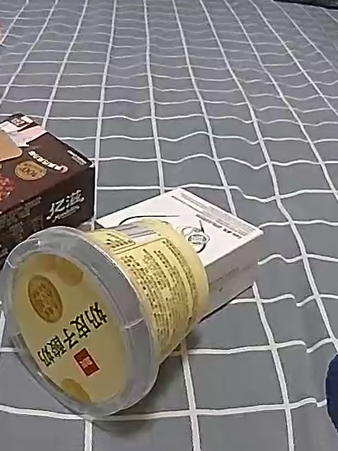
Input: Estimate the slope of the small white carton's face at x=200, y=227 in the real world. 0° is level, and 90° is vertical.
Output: 7 deg
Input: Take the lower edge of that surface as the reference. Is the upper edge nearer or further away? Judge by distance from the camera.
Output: further away
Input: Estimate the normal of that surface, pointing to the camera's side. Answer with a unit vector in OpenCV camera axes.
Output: x=0.05, y=-0.84, z=-0.54
